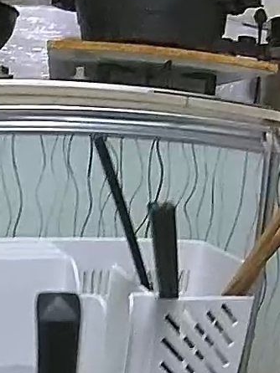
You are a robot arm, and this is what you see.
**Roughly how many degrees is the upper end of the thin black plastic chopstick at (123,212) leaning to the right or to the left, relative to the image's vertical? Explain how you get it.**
Ends: upper (97,134); lower (146,291)
Result: 18° to the left.

